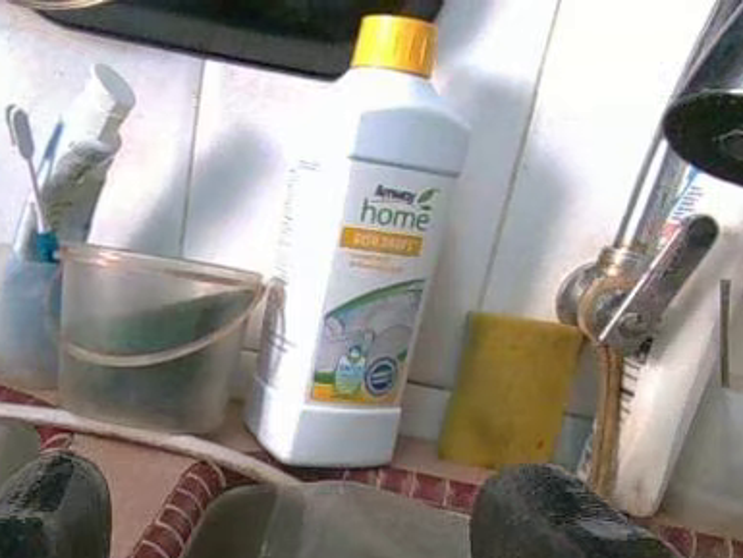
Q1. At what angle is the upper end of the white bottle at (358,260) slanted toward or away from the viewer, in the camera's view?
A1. 5° toward the viewer

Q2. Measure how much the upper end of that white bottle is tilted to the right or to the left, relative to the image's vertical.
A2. 14° to the right

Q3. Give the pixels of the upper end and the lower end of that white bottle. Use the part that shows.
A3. (418,20) and (306,468)

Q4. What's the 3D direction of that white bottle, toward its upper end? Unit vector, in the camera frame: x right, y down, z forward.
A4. (0.23, -0.97, -0.10)

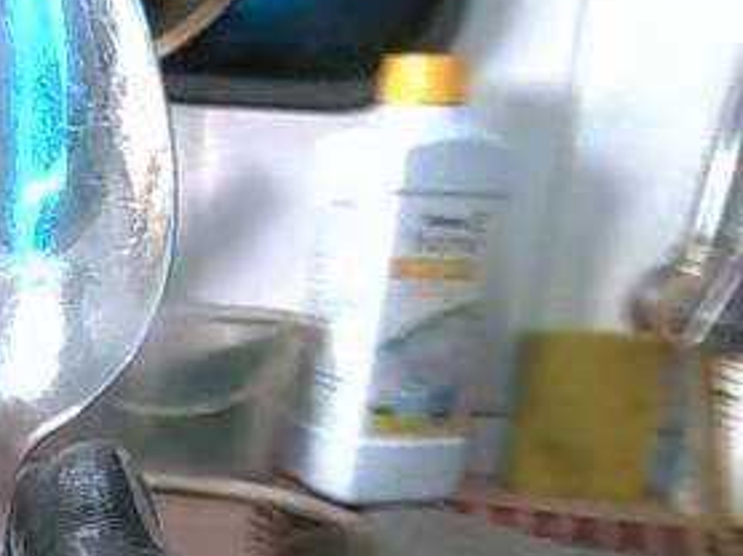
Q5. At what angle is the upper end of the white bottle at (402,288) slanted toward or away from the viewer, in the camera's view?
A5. 5° toward the viewer

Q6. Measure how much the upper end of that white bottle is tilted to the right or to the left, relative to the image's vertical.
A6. 7° to the right

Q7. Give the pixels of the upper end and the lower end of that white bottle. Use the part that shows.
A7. (432,54) and (373,506)

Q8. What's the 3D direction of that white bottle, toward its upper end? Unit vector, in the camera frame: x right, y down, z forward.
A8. (0.08, -0.99, -0.07)

